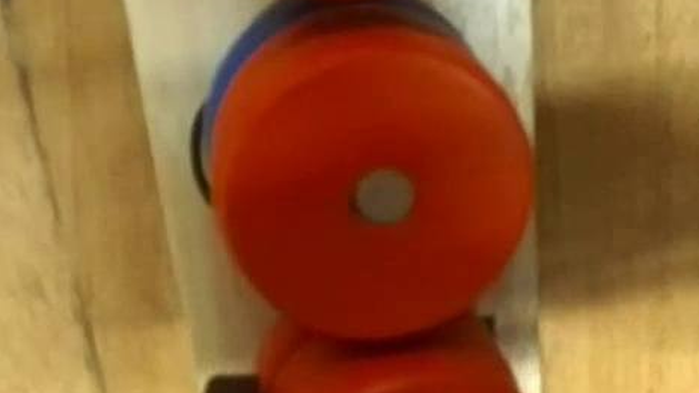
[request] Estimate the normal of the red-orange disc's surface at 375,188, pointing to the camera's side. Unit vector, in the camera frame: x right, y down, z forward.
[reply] (0.14, 0.34, -0.93)
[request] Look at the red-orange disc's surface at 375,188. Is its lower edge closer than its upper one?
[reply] No.
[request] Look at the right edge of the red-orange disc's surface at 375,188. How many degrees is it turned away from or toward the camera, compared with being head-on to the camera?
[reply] Away by 10 degrees.
